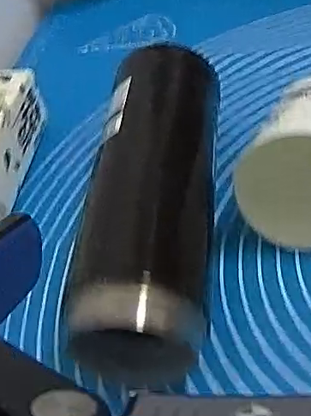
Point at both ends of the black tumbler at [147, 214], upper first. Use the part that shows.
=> [177, 46] and [122, 382]
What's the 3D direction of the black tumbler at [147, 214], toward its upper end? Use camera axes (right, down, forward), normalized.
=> (0.12, -0.74, 0.66)
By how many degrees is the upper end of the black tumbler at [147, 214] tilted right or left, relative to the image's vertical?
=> Right by 9°
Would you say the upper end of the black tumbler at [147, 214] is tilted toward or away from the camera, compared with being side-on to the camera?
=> Away from the camera
